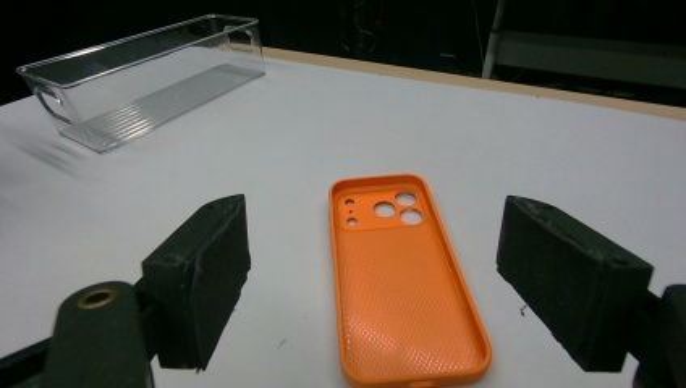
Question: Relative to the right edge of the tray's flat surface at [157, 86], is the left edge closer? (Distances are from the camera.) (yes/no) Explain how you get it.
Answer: Normal (right, down, forward): [0.85, 0.39, -0.36]
Result: yes

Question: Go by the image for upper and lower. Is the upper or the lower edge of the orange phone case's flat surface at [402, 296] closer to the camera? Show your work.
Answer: Normal (right, down, forward): [-0.07, -0.76, -0.64]
Result: the lower edge

